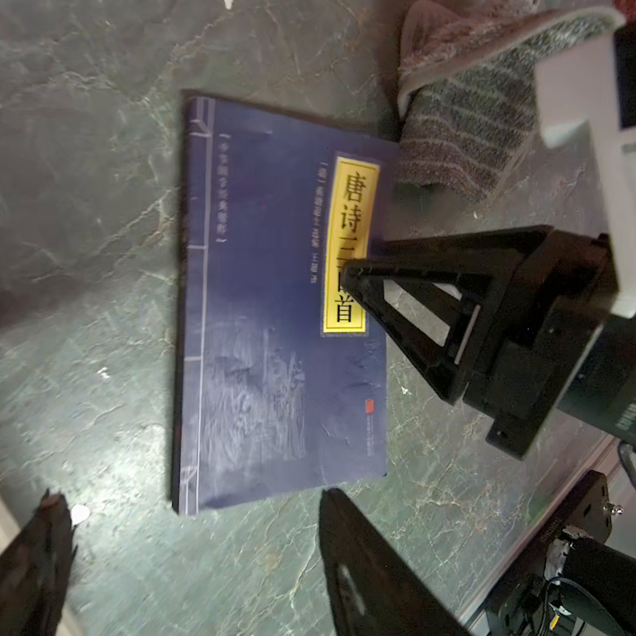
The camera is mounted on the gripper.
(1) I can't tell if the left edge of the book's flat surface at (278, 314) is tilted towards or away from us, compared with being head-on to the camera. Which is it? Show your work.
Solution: Normal (right, down, forward): [0.66, 0.09, -0.74]
Result: towards
